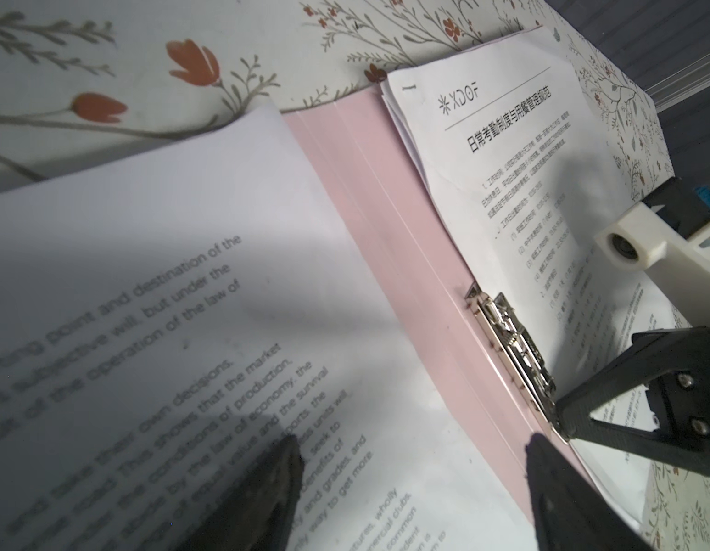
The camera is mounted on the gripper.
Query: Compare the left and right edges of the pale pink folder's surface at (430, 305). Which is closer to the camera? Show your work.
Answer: Normal (right, down, forward): (0.45, -0.22, -0.87)
Result: Left
